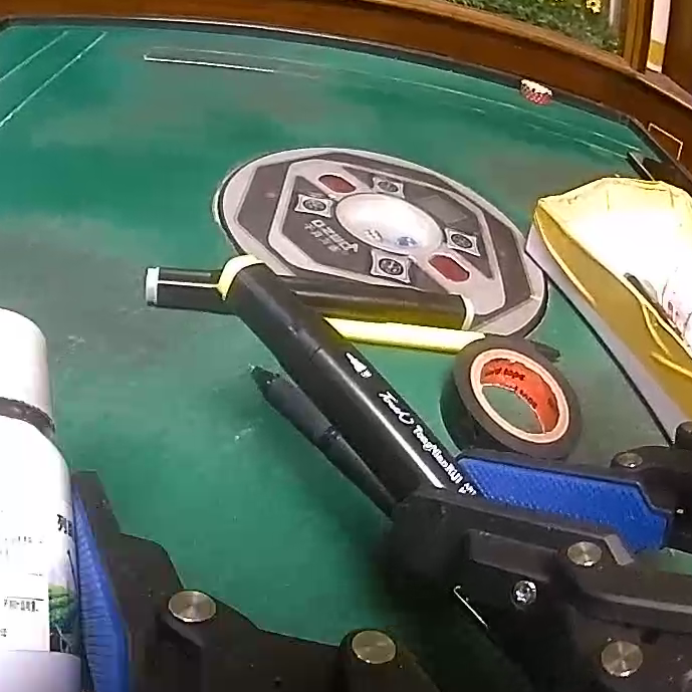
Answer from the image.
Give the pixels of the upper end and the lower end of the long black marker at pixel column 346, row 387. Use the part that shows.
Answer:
column 222, row 267 and column 458, row 515
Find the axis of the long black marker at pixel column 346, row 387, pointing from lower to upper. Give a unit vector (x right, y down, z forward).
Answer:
x=-0.70, y=-0.63, z=0.34
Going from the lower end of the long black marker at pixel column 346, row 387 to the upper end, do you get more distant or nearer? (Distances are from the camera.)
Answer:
more distant
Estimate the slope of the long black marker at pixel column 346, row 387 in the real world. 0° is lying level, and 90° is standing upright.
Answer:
5°
